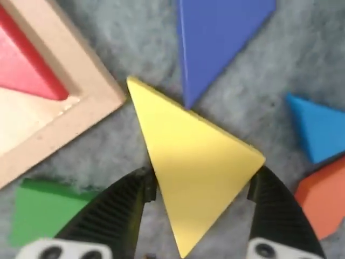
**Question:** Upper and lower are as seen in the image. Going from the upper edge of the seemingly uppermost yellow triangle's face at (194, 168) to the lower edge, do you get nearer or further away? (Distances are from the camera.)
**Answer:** further away

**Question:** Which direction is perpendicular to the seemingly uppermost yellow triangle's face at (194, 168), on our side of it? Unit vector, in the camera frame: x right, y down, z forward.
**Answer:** x=-0.02, y=0.36, z=-0.93

